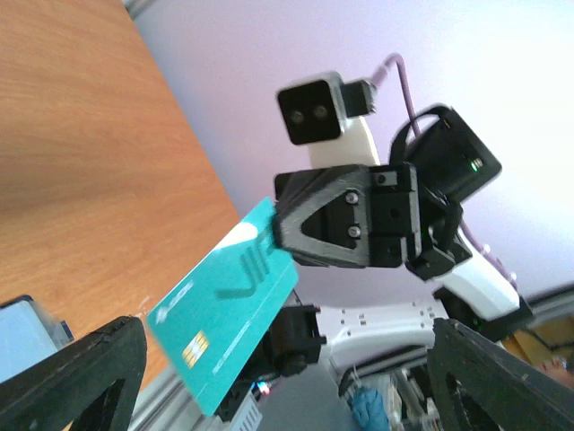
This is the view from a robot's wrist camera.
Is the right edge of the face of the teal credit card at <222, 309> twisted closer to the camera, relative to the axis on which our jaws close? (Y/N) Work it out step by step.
Normal (right, down, forward): [0.82, -0.07, -0.57]
Line between the fingertips: [1.00, 0.01, -0.01]
Result: N
